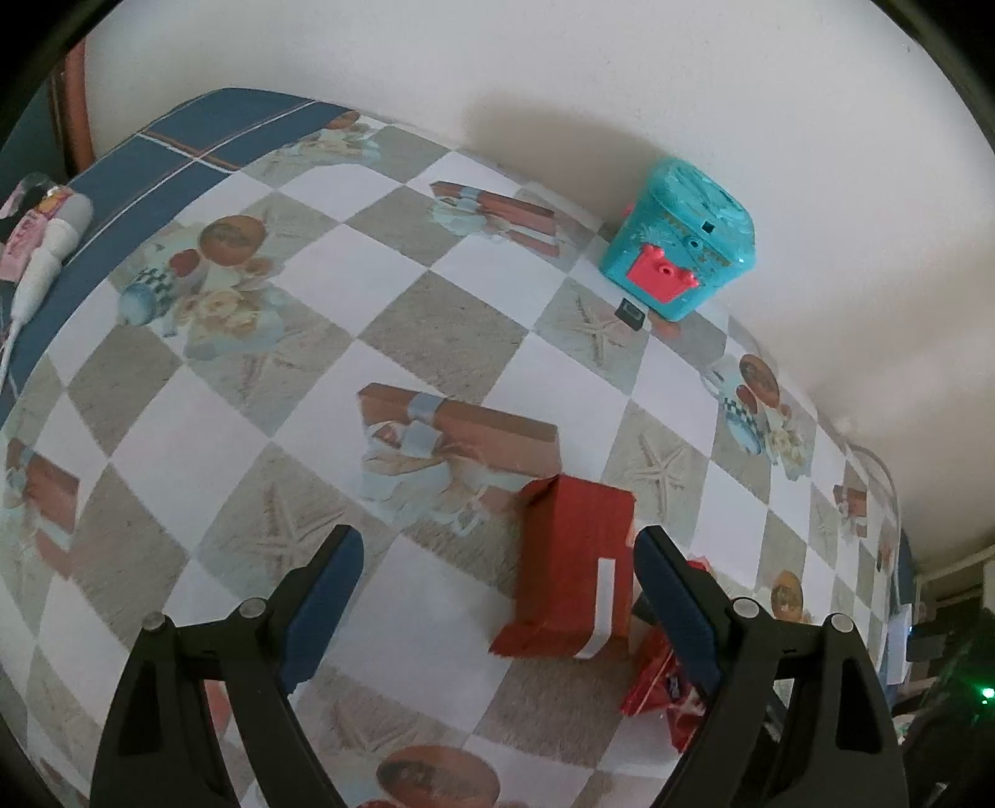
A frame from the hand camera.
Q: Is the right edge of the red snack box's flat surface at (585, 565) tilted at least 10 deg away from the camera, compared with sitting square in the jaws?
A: Yes.
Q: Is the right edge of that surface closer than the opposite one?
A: No.
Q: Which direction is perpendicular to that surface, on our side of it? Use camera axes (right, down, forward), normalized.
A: (0.33, -0.42, -0.84)
